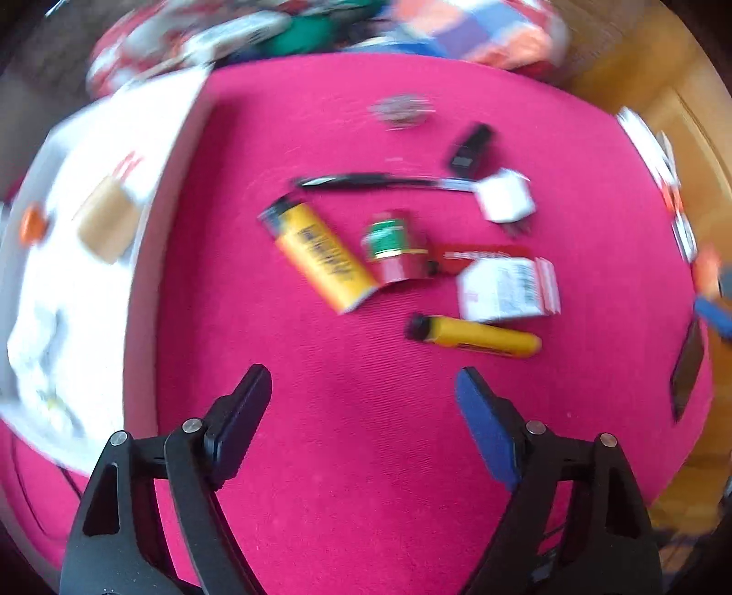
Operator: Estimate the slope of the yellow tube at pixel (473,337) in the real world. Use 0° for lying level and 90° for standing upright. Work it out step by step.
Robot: Ends: right (540,348); left (405,324)
Axis, left to right (right, down, forward): x=0.97, y=0.20, z=0.10
Up: x=0.09, y=-0.23, z=-0.97
Result: 3 degrees
